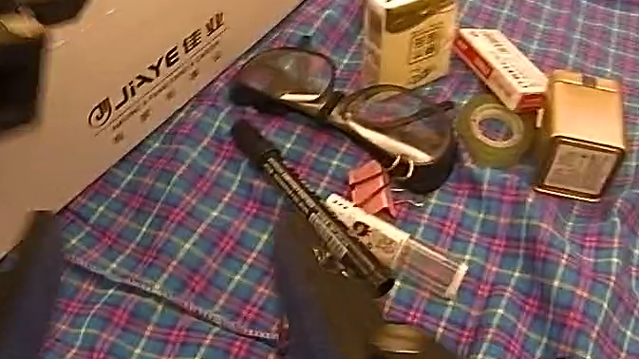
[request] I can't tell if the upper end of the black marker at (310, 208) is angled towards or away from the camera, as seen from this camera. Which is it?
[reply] away from the camera
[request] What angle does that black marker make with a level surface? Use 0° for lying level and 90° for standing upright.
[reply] 5 deg
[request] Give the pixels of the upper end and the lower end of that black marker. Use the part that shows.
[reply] (235, 122) and (386, 292)
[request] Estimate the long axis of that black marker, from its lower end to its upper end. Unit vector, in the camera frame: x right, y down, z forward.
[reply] [-0.58, -0.60, 0.55]
